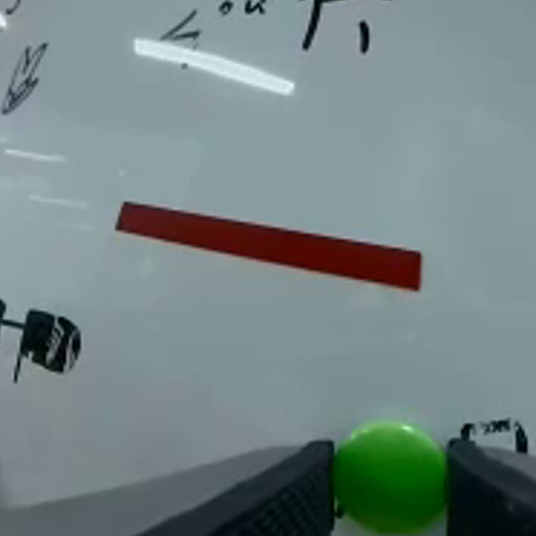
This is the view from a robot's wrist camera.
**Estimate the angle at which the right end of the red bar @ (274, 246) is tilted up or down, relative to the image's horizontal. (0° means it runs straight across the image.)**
10 deg down.

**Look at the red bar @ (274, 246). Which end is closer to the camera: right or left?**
Right.

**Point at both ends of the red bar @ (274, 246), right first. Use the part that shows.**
(422, 272) and (119, 216)

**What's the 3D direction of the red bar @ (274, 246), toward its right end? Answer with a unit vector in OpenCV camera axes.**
(0.87, 0.18, -0.45)

